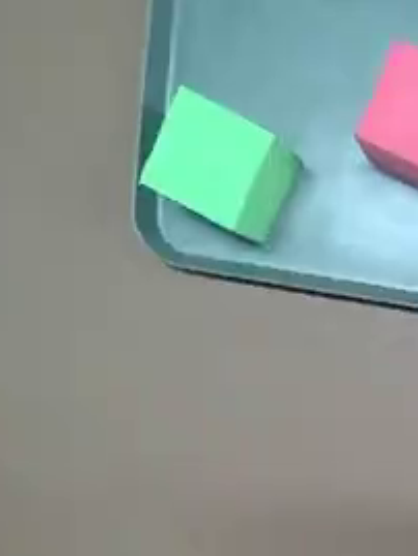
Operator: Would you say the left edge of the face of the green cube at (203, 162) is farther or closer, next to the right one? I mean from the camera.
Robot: farther
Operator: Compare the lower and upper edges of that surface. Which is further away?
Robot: upper
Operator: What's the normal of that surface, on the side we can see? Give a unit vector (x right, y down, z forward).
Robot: x=-0.30, y=-0.10, z=-0.95
